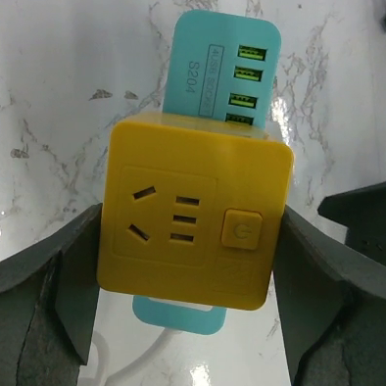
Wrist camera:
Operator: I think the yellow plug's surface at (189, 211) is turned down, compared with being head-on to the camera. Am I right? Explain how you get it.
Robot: Normal (right, down, forward): x=0.01, y=0.24, z=-0.97
Result: yes
